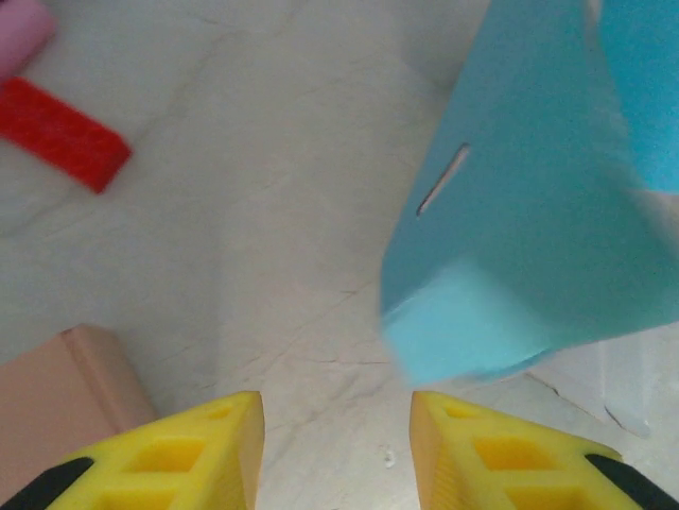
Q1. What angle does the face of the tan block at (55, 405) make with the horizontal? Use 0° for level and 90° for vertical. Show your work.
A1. Normal (right, down, forward): (0.20, -0.31, -0.93)
Up: (0.18, -0.21, -0.96)
Result: 6°

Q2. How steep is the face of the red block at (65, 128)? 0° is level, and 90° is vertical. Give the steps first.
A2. Normal (right, down, forward): (0.27, -0.23, -0.93)
Up: (0.18, -0.21, -0.96)
Result: 6°

